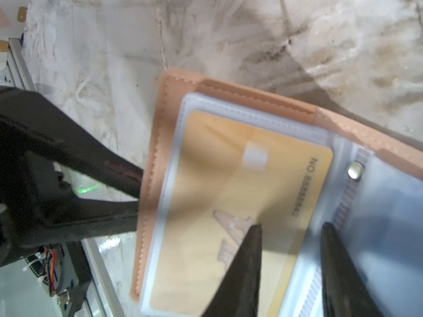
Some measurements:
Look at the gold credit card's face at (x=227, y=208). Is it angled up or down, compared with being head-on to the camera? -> down
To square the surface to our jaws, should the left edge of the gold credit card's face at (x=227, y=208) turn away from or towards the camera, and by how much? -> 0°
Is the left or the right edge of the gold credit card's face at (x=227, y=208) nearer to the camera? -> right
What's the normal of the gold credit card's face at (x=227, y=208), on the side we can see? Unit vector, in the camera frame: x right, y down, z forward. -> x=-0.30, y=0.41, z=-0.86
